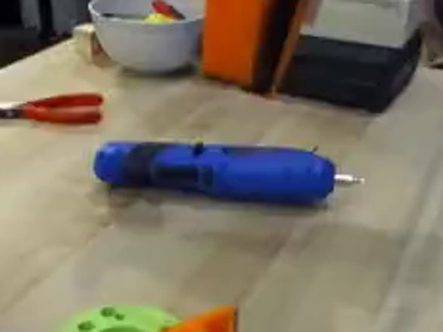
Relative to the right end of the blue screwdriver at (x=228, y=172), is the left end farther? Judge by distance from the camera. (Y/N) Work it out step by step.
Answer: Ends: left (x=94, y=161); right (x=361, y=183)
Axis, right to left (right, down, forward): [-0.98, -0.08, 0.17]
Result: Y
